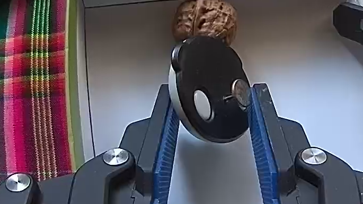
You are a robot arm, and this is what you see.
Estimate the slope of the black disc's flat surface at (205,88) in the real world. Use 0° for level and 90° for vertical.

33 deg

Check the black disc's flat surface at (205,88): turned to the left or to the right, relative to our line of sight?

right

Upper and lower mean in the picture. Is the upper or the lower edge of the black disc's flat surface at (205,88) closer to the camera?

lower

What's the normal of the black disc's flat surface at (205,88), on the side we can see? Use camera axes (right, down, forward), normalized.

[0.61, -0.22, -0.76]

